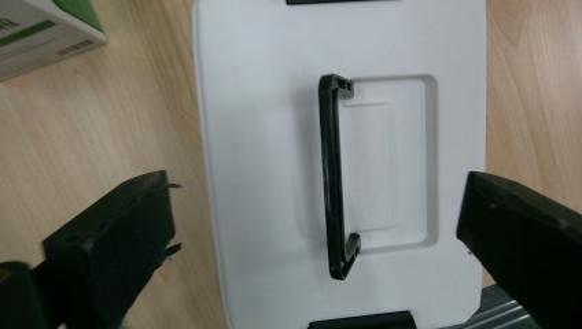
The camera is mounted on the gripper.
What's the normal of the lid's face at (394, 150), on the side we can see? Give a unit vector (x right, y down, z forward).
(0.08, 0.13, -0.99)
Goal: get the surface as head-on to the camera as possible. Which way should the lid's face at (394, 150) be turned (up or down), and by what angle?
turn it 6 deg up
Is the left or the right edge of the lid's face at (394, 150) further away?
the right edge
